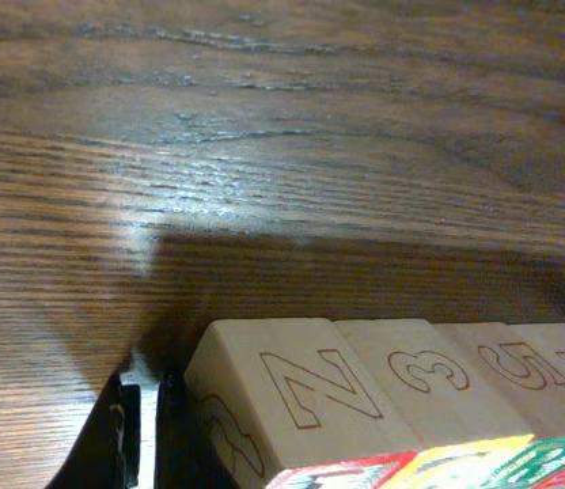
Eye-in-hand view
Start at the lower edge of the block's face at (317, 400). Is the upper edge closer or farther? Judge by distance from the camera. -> farther
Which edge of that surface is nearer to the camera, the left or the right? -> the left edge
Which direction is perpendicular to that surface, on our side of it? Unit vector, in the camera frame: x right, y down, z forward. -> x=0.45, y=-0.76, z=-0.48
